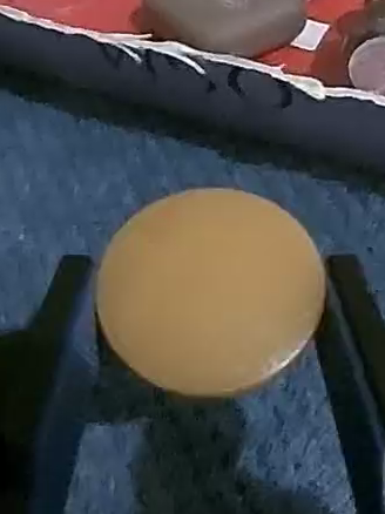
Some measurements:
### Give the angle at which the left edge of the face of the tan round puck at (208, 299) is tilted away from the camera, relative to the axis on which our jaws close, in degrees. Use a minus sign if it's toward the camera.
4

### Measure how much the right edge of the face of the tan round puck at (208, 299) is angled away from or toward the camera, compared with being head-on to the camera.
Toward by 4°.

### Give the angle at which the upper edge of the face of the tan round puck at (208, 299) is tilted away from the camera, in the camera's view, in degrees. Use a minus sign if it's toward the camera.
19

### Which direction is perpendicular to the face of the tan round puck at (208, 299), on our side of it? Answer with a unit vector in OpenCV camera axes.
[-0.09, -0.39, -0.92]

